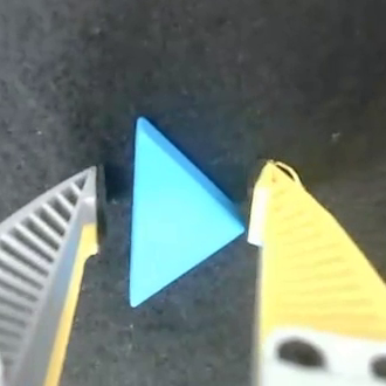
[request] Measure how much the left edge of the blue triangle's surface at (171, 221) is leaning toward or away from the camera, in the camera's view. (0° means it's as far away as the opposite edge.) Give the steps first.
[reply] Normal (right, down, forward): x=0.05, y=0.60, z=-0.80
Result: 1° toward the camera.
